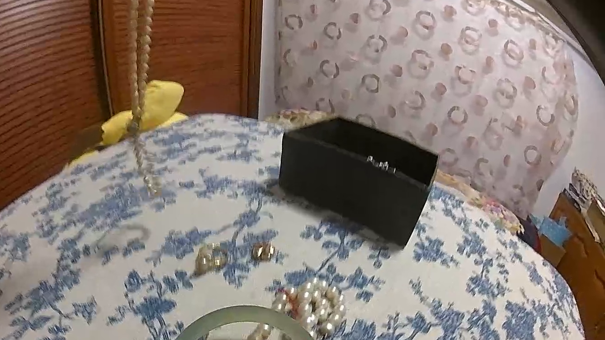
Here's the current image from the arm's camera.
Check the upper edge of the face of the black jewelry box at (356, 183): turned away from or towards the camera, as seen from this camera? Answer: Towards.
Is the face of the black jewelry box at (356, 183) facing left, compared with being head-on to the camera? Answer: Yes.
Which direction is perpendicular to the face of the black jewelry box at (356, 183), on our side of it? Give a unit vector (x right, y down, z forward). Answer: (-0.49, 0.32, -0.81)
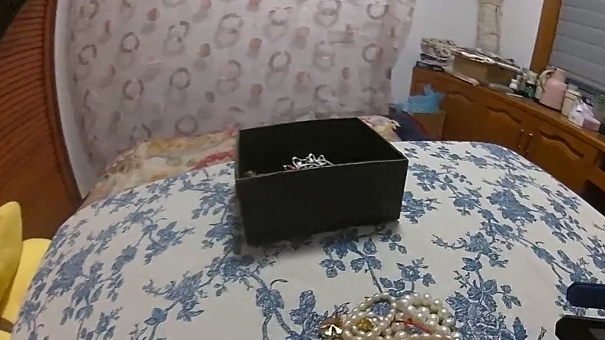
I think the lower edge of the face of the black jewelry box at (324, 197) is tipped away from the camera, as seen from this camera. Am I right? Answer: Yes.
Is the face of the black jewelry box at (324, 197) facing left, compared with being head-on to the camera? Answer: No.
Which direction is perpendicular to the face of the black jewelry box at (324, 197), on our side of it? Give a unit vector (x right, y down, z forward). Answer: (0.18, 0.42, -0.89)
